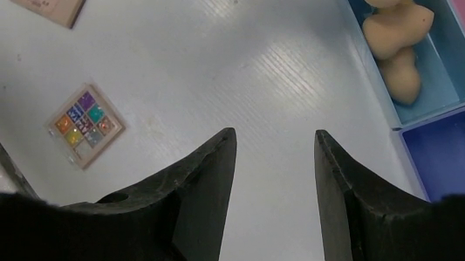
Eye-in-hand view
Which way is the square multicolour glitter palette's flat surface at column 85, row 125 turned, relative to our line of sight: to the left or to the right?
left
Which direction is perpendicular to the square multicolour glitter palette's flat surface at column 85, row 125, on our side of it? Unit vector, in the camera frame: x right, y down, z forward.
[-0.33, -0.01, -0.94]
